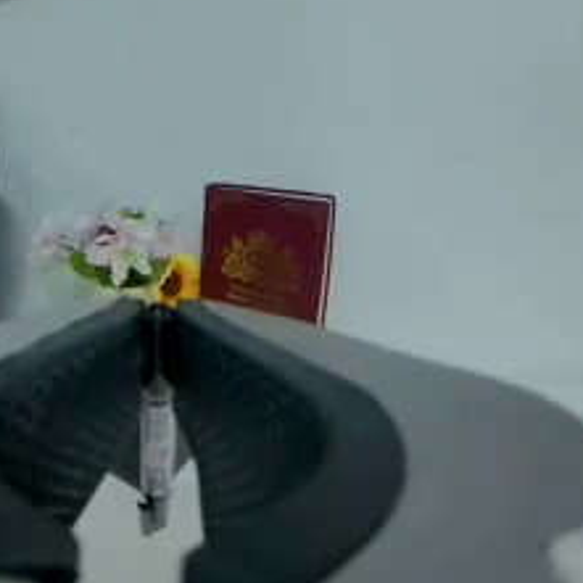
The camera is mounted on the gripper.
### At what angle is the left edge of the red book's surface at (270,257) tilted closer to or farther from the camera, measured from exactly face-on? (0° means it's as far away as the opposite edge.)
24 degrees farther

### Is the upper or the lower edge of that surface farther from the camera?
lower

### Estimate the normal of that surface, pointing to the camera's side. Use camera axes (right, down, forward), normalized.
(-0.35, 0.30, -0.89)

